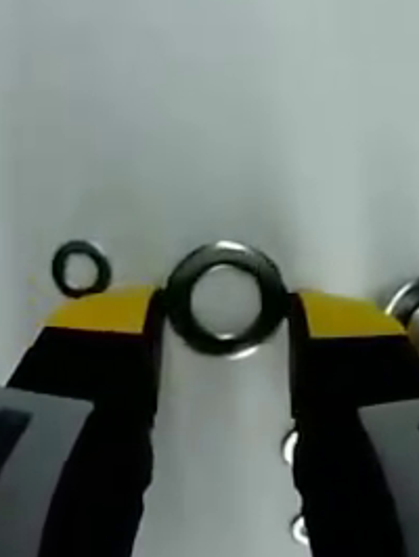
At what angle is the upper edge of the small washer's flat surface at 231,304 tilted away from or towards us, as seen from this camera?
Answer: Towards by 11°
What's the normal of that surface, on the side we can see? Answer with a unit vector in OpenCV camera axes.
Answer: [-0.03, 0.12, -0.99]
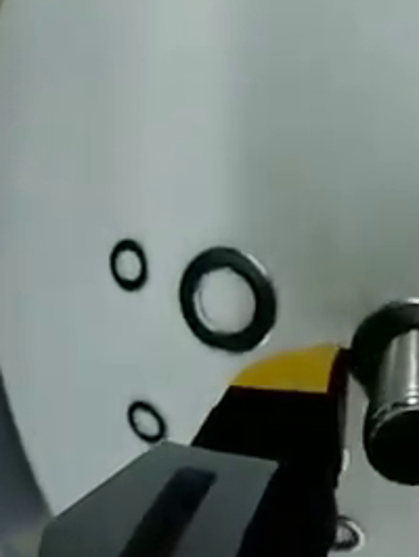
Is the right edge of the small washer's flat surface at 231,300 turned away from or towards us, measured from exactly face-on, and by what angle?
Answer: Towards by 25°
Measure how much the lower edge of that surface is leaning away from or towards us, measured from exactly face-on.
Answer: Away by 10°
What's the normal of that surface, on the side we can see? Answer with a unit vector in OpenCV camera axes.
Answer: [-0.46, 0.11, -0.88]
